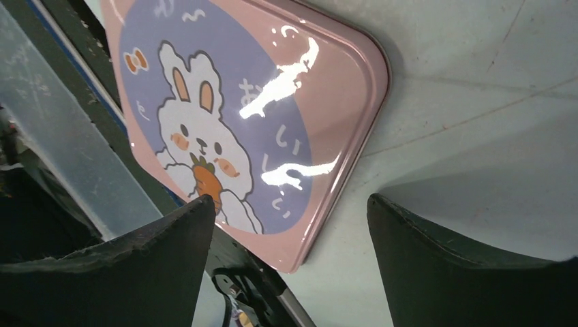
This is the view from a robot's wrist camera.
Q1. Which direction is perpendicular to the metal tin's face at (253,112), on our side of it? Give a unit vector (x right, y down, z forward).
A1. (-0.56, 0.50, -0.66)

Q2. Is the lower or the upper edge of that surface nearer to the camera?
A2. upper

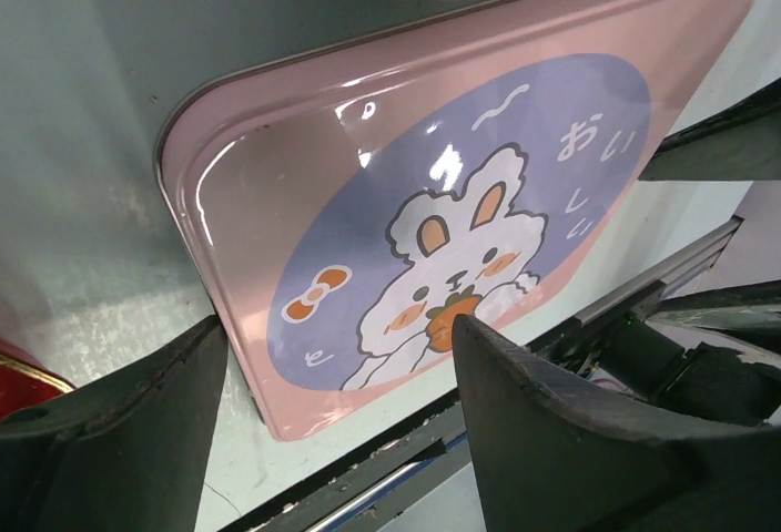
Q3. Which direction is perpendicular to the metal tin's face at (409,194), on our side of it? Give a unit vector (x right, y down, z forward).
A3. (0.51, 0.70, -0.50)

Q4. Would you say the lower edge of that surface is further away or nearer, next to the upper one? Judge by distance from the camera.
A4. further away

